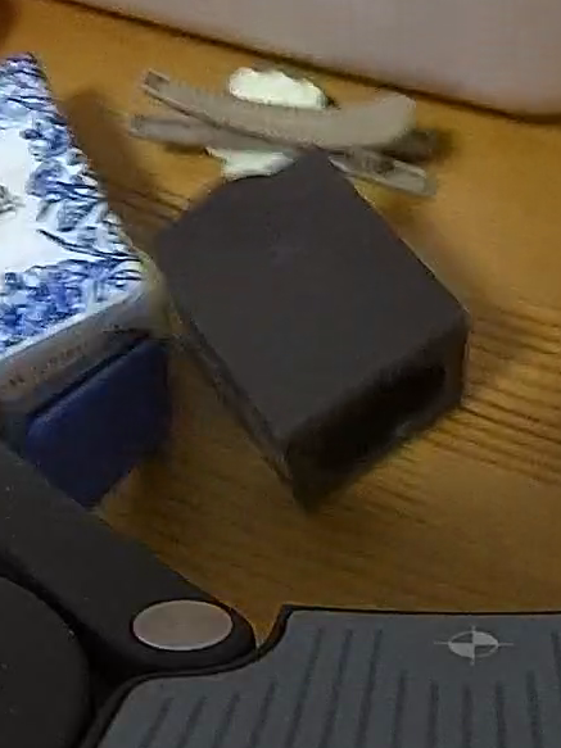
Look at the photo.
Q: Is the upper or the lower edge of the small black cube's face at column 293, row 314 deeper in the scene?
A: Upper
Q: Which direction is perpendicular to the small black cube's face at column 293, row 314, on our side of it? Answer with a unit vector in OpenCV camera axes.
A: x=-0.13, y=-0.41, z=-0.90
